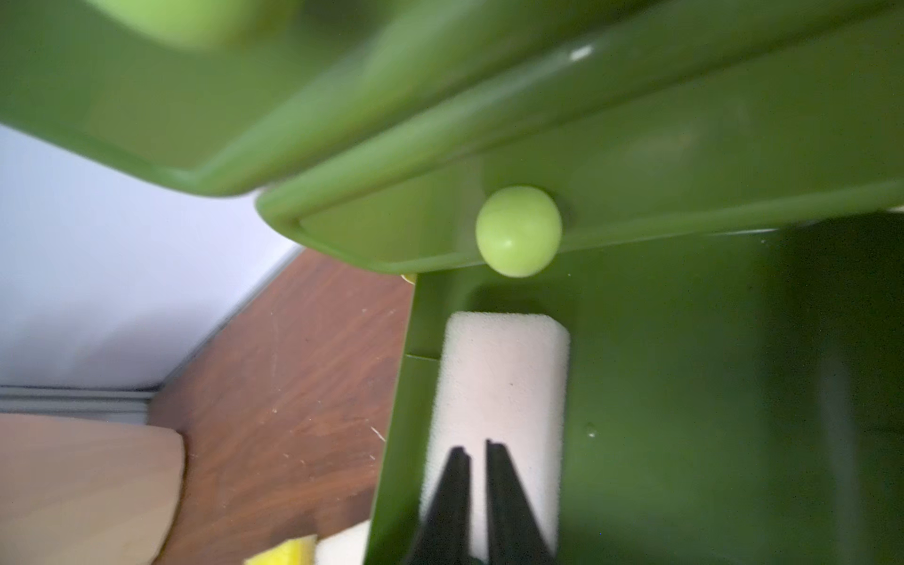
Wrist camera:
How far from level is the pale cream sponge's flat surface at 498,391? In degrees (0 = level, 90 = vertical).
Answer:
1°
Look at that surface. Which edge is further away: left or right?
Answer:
Left
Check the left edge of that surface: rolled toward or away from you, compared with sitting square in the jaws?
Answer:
Away
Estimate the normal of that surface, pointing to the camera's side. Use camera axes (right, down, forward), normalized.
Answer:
(-0.56, -0.35, -0.75)
